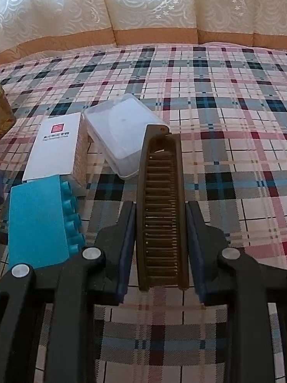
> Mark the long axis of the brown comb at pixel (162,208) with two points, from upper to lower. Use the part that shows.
(161,124) and (161,290)
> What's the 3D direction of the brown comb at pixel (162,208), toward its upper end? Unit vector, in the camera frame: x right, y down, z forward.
[0.04, -0.88, 0.46]
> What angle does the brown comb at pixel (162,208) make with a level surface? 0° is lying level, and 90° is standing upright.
8°
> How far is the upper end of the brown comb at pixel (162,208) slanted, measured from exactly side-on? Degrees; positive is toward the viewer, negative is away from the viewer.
-27
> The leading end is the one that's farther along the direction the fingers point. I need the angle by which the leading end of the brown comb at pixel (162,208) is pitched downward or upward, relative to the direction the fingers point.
37° up
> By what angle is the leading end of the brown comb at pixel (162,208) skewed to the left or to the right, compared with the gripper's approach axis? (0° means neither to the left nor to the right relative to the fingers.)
0°
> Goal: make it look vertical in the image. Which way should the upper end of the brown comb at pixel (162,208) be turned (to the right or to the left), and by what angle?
0°
